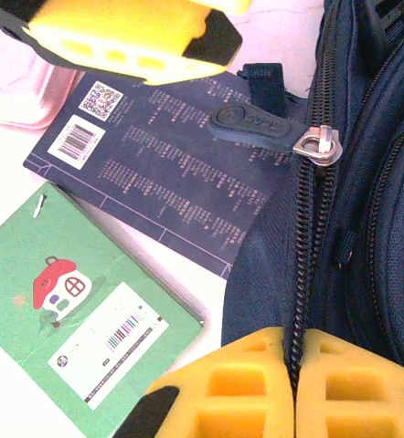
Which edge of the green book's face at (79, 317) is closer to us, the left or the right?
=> right
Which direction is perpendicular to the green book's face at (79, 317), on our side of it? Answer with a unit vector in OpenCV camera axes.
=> (-0.23, -0.23, -0.95)
